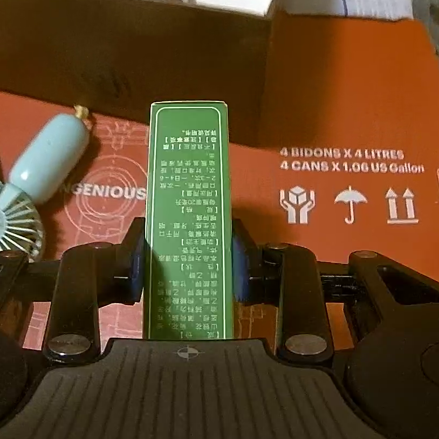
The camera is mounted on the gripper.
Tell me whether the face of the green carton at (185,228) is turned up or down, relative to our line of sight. Up
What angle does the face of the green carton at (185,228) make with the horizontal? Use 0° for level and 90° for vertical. 6 deg
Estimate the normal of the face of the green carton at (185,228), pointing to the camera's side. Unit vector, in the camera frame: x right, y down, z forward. x=0.06, y=-0.27, z=-0.96
